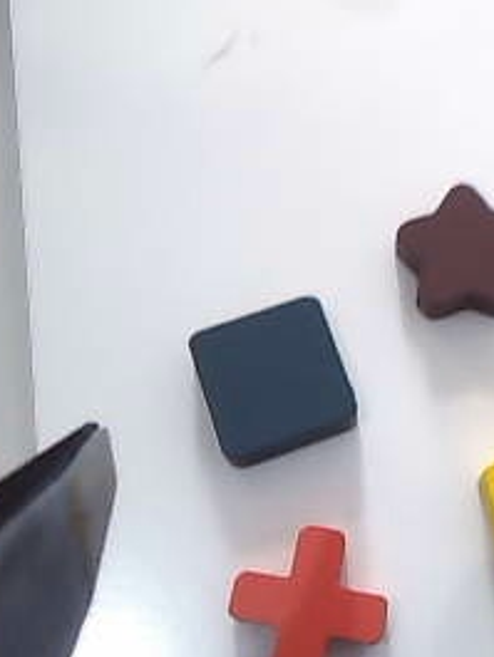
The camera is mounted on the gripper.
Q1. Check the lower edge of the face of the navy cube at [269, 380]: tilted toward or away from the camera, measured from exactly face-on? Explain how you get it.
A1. Normal (right, down, forward): (-0.11, -0.29, -0.95)
Result: Toward.

